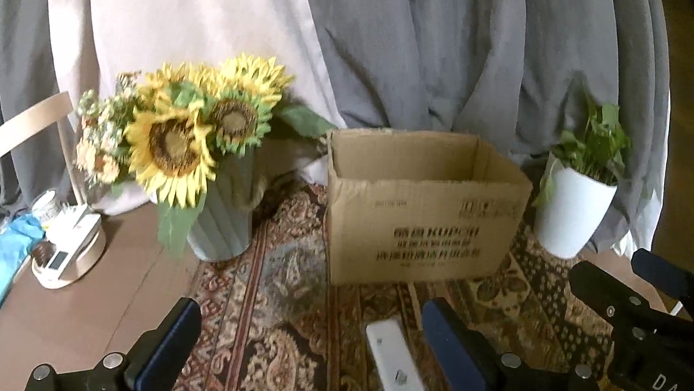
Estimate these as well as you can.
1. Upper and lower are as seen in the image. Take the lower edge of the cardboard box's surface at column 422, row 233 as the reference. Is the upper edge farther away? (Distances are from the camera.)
No.
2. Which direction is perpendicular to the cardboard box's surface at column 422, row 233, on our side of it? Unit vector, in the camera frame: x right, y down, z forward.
[0.05, 0.55, -0.83]
